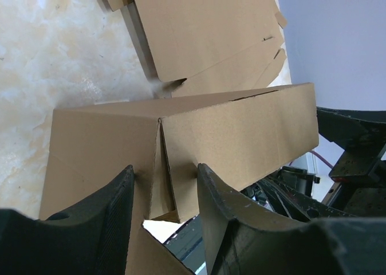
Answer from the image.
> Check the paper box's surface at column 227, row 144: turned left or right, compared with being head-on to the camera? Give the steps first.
Normal (right, down, forward): (0.65, 0.06, -0.76)
Result: right
